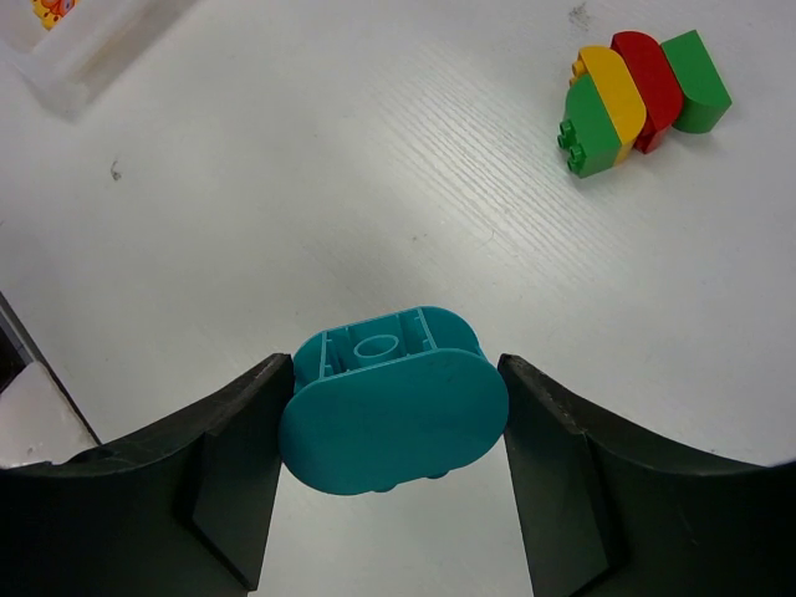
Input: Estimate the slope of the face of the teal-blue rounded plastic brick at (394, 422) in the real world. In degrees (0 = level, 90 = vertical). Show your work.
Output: Normal (right, down, forward): (0.11, 0.30, -0.95)
Up: (-0.24, -0.14, -0.96)
Result: 32°
